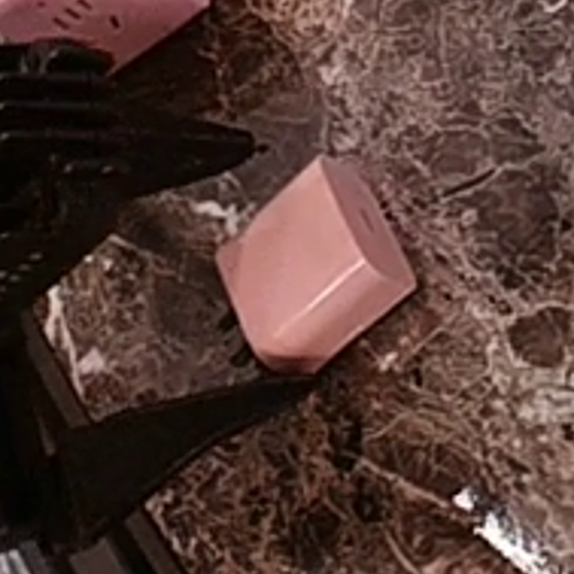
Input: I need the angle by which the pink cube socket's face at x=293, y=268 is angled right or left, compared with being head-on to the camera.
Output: 42 degrees left
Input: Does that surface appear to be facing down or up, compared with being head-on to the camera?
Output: Up
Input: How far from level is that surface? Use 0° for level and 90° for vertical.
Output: 4 degrees
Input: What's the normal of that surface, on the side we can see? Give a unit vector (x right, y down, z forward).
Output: x=-0.67, y=-0.18, z=-0.72
